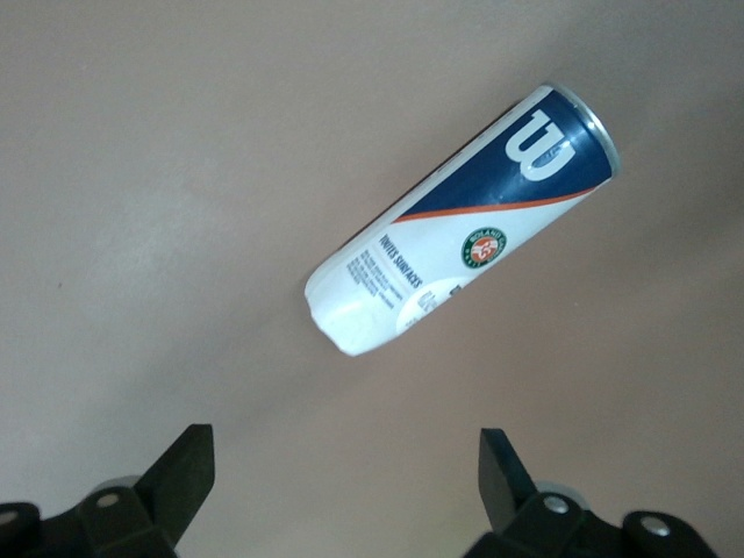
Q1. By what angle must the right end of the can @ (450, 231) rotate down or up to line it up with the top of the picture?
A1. turn it down by 39°

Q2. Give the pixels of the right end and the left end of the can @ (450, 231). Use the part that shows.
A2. (594, 114) and (324, 334)

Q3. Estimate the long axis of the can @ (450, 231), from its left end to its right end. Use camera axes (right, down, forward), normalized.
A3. x=0.75, y=-0.62, z=-0.24

